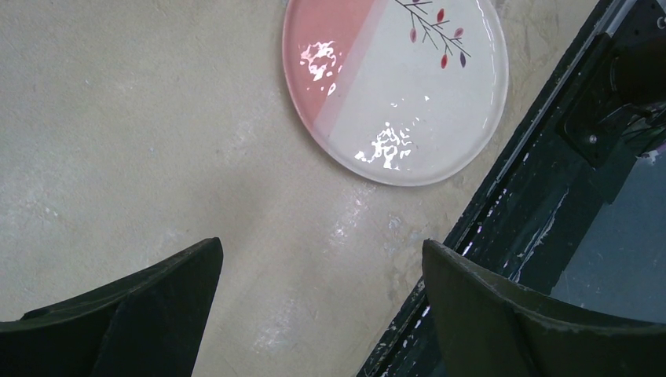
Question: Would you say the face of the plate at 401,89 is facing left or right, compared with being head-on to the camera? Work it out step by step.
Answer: Normal (right, down, forward): [0.30, 0.02, -0.95]
Result: Right.

